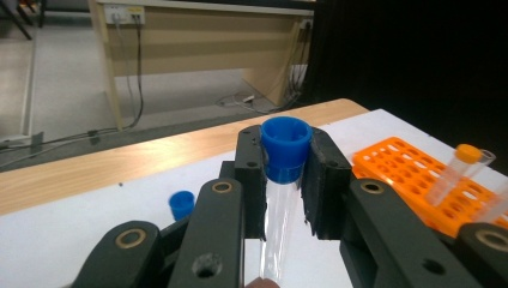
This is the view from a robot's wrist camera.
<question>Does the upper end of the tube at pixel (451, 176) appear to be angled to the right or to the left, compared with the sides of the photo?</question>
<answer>right</answer>
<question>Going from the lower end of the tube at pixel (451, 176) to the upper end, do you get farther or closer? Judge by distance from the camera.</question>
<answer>closer</answer>
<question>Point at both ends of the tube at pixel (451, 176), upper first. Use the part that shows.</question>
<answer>(473, 147) and (429, 203)</answer>
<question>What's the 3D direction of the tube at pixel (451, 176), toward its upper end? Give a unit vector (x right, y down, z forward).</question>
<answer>(0.08, -0.78, -0.62)</answer>
